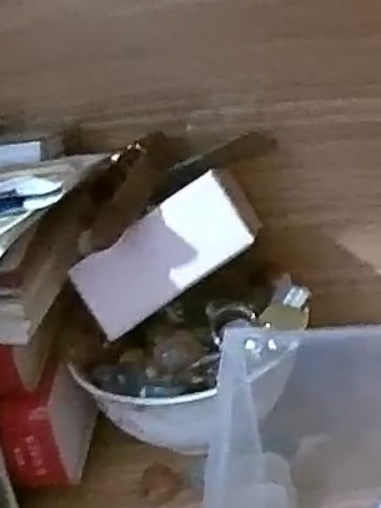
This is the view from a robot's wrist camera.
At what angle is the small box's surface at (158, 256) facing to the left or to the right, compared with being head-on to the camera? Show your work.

Normal (right, down, forward): x=-0.11, y=0.16, z=-0.98
Result: 9° left

